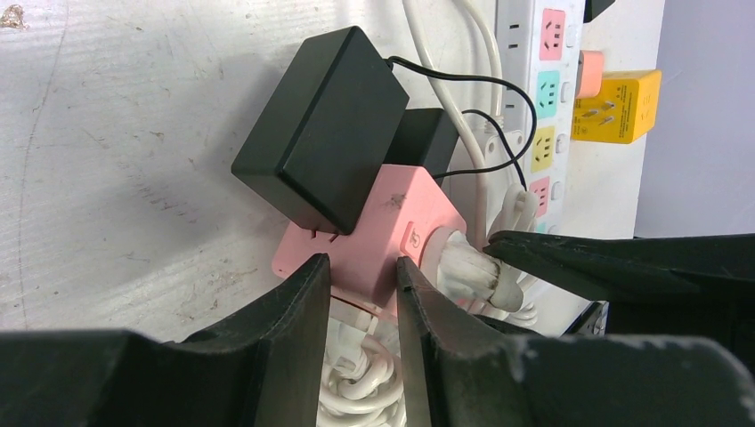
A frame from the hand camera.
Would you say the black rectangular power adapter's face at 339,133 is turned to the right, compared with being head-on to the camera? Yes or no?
Yes
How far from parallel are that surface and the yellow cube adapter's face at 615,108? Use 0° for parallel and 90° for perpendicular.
87 degrees
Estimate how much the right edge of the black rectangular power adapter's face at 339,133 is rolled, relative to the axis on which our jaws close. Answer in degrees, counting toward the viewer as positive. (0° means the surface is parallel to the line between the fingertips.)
-48
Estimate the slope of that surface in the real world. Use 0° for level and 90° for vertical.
12 degrees
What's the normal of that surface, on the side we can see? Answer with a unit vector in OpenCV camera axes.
x=0.74, y=0.04, z=-0.67
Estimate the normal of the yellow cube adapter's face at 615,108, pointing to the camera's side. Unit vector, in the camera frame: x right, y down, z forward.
x=-0.66, y=0.40, z=-0.63
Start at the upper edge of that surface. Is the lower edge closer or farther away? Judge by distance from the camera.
Farther away
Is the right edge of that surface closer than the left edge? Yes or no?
Yes
